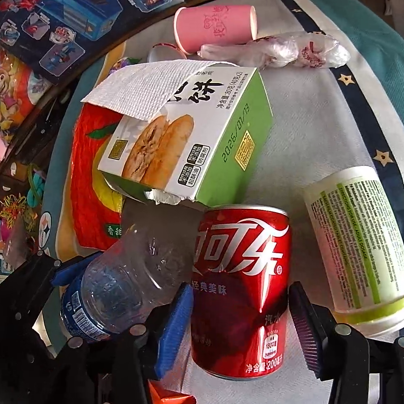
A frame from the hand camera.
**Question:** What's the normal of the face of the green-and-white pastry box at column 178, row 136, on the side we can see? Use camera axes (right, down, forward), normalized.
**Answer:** [-0.42, -0.25, -0.87]

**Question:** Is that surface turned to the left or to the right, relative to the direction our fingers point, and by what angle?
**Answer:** 16° left

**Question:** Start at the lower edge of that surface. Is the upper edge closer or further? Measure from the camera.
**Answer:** further

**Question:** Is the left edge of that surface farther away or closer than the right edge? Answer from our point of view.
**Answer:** farther away

